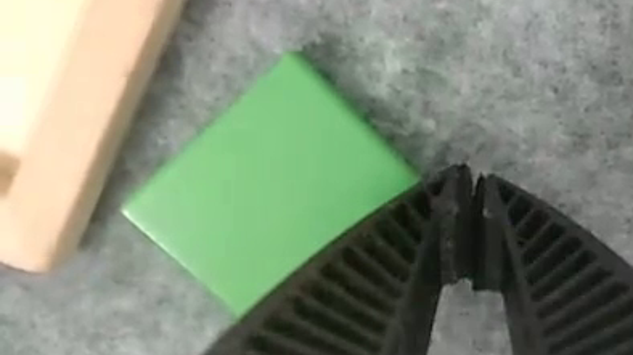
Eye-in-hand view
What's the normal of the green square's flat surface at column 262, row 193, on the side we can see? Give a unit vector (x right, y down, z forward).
(-0.15, 0.16, -0.97)

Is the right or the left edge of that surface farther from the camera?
Left

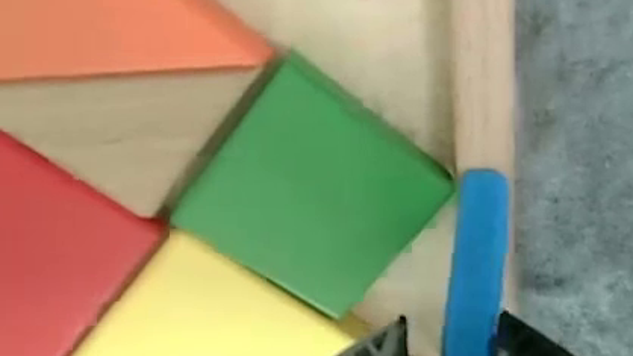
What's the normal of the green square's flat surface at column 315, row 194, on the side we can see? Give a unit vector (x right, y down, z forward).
(0.00, 0.44, -0.90)

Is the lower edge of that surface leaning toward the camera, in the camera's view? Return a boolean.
False

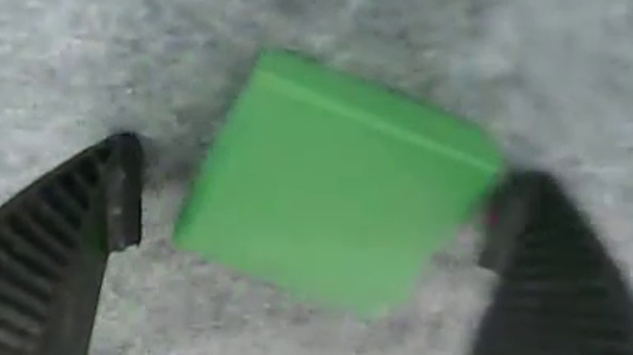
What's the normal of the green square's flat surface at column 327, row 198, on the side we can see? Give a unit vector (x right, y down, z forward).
(0.00, 0.67, -0.74)

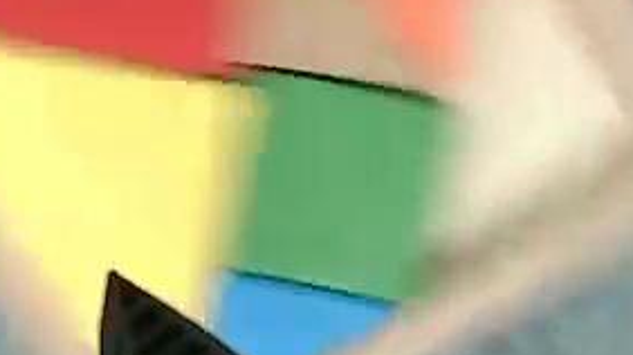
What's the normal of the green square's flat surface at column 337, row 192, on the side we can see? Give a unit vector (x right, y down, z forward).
(0.20, 0.32, -0.93)

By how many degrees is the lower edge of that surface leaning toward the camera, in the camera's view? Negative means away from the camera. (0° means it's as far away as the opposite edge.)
-20

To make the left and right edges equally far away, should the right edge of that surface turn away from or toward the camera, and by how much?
Turn it toward the camera by 14 degrees

